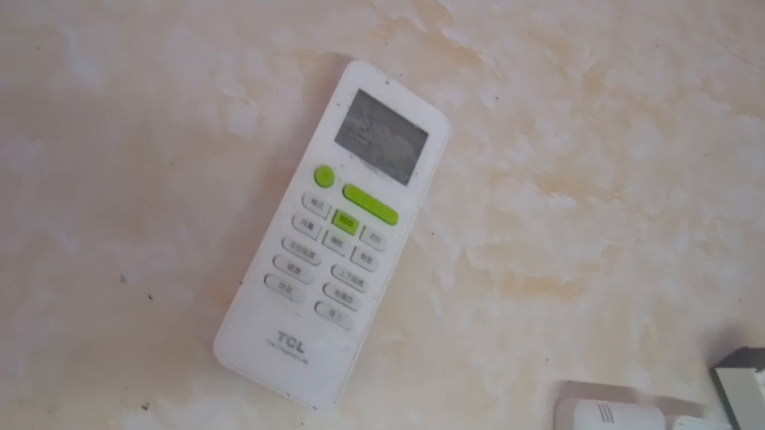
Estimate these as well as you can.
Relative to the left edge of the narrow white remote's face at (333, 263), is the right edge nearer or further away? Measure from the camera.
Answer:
Further away.
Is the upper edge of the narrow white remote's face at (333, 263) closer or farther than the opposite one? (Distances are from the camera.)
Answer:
Farther.
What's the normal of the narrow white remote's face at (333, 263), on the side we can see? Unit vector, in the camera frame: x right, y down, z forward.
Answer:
x=0.37, y=-0.28, z=-0.89
